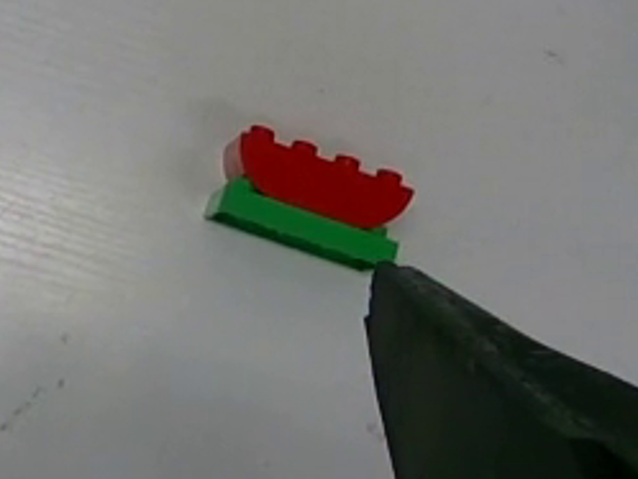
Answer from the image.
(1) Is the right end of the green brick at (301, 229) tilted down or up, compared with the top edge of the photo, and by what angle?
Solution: down by 19°
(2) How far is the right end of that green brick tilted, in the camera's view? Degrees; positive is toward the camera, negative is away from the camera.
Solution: -15
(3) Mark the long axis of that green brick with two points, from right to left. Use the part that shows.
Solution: (394, 262) and (210, 197)
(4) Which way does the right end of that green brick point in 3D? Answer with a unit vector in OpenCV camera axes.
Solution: [0.91, 0.32, 0.27]
